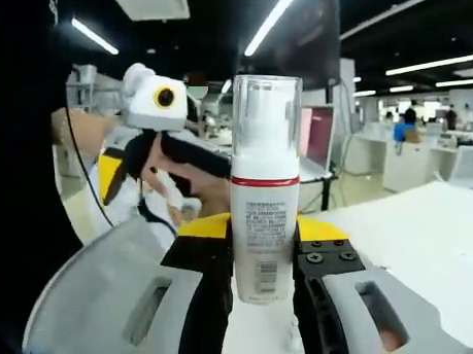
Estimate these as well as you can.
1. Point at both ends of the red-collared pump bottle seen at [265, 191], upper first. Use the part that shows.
[268, 76] and [260, 304]
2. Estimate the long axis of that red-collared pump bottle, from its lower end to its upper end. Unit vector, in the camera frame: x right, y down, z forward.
[0.01, -0.96, -0.29]
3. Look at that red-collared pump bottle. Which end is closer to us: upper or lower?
upper
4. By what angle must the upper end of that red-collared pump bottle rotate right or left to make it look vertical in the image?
turn it left by 2°
